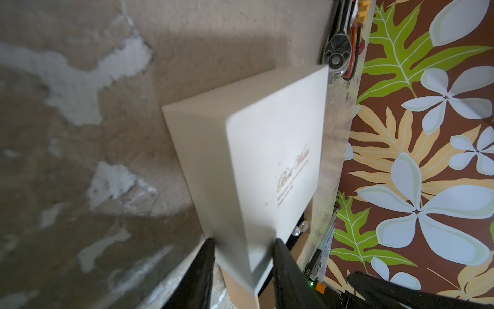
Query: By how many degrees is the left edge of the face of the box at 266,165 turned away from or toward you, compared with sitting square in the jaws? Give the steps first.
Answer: Normal (right, down, forward): [0.78, 0.22, -0.59]
Line between the fingertips: [1.00, 0.00, 0.01]
Result: toward by 50°
